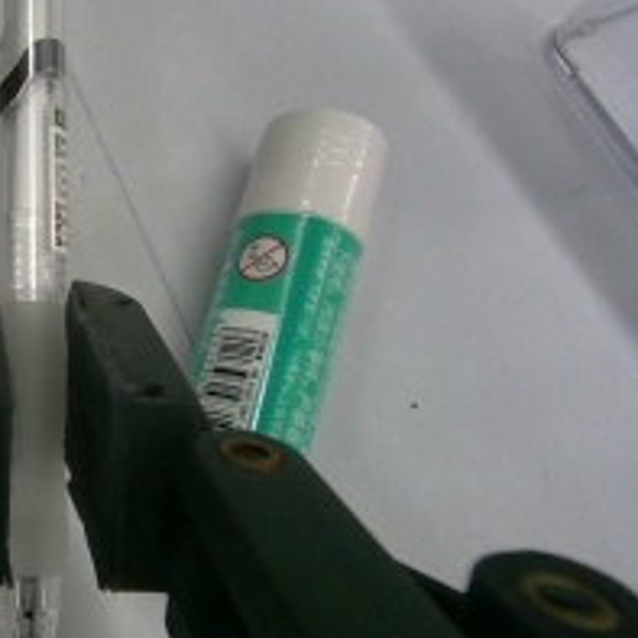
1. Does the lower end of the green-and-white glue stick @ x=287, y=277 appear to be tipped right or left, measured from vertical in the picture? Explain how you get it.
Ends: lower x=239, y=434; upper x=337, y=111
Result: Left
